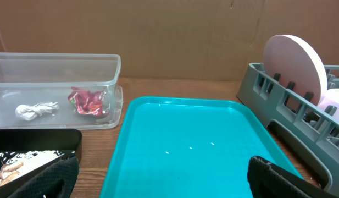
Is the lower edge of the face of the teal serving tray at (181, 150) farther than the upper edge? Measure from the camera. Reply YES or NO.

NO

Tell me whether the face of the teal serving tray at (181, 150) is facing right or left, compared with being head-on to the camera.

right

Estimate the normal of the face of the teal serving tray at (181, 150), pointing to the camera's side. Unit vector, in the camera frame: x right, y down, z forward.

x=0.08, y=-0.86, z=-0.50

